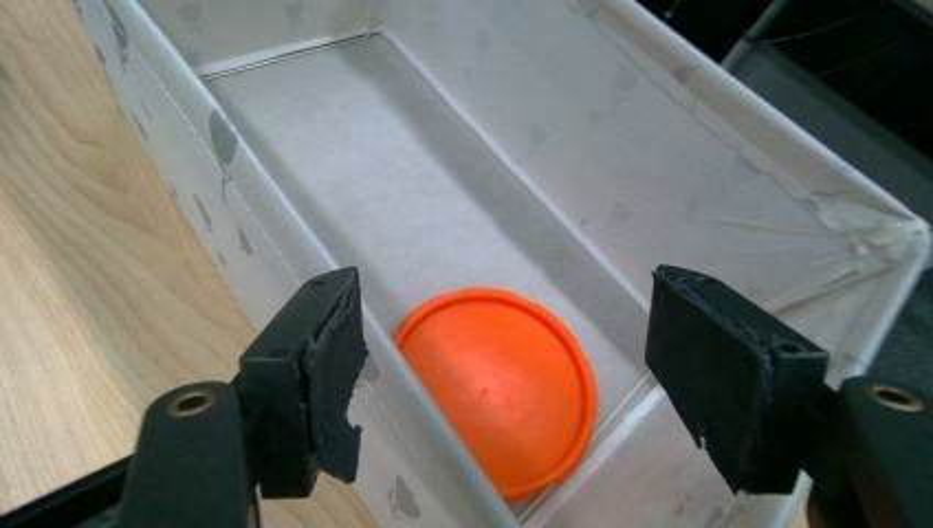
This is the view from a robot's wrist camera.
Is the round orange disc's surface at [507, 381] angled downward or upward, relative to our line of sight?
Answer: upward
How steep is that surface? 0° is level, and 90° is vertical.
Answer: 5 degrees
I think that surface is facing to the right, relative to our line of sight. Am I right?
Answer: yep
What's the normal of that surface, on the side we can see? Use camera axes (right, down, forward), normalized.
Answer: (0.19, -0.43, -0.88)
